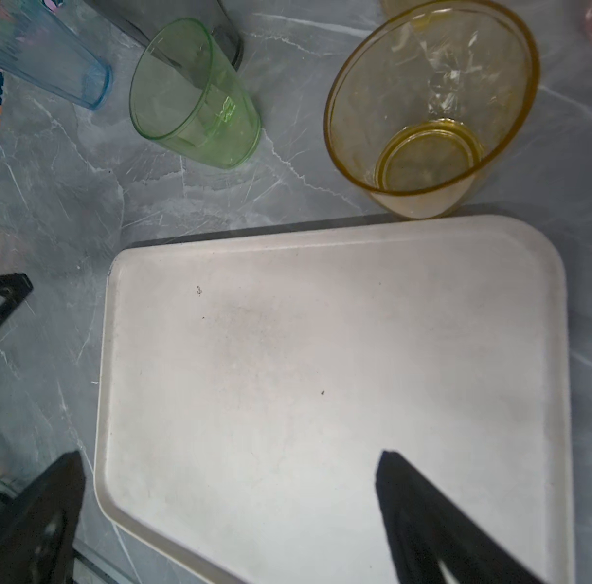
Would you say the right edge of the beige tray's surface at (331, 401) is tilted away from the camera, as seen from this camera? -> Nope
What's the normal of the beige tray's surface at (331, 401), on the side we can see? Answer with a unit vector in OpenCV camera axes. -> [-0.37, -0.06, -0.93]
